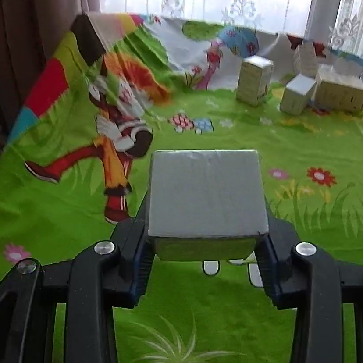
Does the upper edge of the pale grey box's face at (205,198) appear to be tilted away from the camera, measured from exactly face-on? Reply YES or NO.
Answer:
YES
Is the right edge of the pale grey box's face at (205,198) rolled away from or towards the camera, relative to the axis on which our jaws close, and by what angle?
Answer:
0°
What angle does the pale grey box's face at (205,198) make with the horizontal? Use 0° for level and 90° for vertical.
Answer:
17°
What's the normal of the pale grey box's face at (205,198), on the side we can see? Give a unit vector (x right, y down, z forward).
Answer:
(-0.05, -0.45, -0.89)
